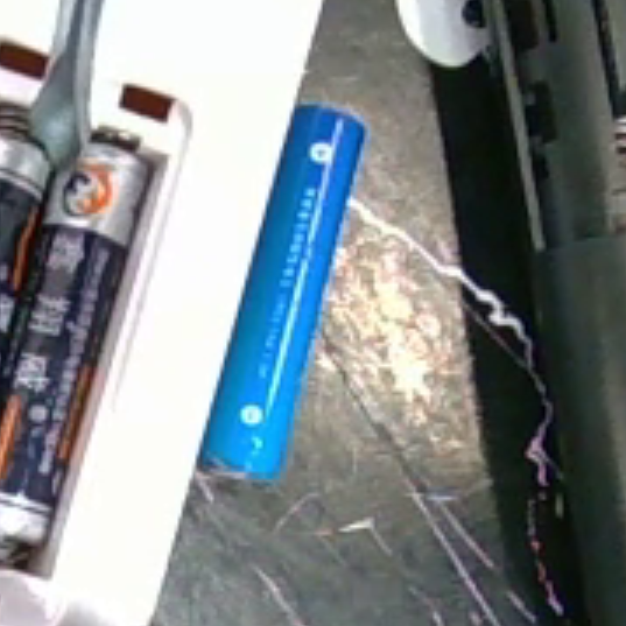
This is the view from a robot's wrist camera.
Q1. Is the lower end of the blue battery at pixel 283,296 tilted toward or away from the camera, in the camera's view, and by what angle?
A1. toward the camera by 12 degrees

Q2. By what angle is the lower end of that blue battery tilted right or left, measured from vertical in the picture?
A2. left by 15 degrees

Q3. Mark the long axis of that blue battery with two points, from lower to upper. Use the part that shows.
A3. 235,475 and 333,107

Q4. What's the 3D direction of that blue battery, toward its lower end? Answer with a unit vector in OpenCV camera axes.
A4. (-0.23, 0.95, -0.20)

